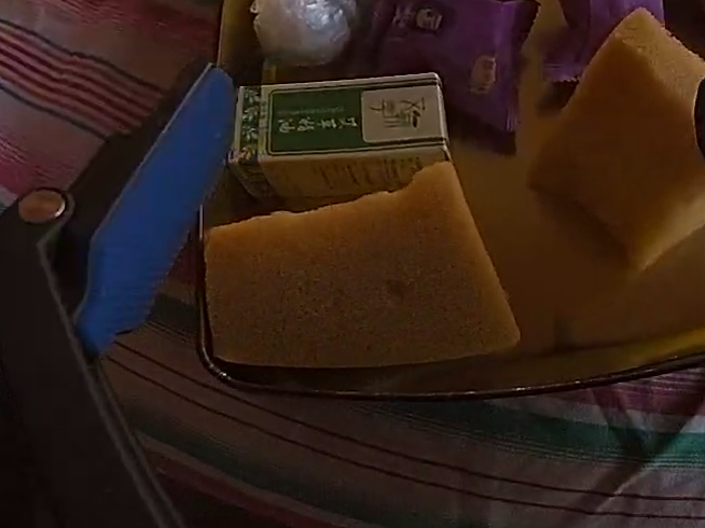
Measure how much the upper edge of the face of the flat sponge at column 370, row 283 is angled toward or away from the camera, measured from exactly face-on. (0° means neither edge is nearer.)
2° toward the camera.
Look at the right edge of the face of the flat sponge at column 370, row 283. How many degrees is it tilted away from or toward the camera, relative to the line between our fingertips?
2° away from the camera.
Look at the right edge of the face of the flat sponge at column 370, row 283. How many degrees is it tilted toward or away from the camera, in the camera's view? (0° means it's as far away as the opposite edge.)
5° toward the camera.
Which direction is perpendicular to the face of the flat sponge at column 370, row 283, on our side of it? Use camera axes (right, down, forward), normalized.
[-0.11, 0.01, -0.99]
